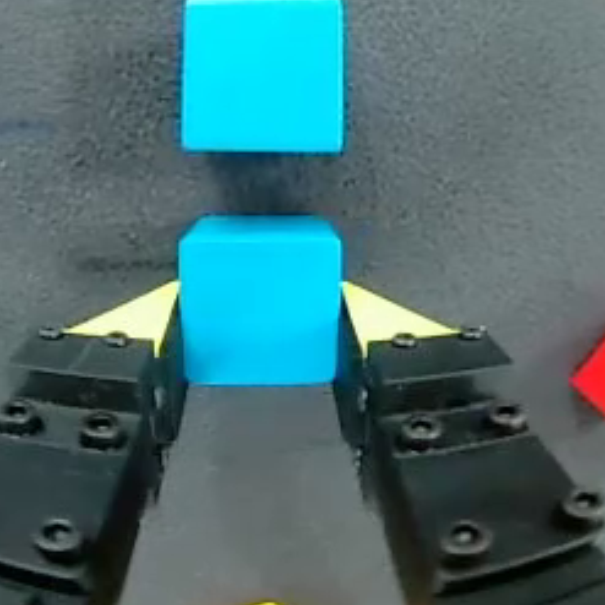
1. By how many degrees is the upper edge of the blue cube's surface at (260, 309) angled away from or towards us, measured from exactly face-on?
towards by 21 deg
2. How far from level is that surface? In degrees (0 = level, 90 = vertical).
1 deg
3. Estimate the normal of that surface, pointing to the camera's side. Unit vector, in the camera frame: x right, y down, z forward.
[0.06, 0.34, -0.94]
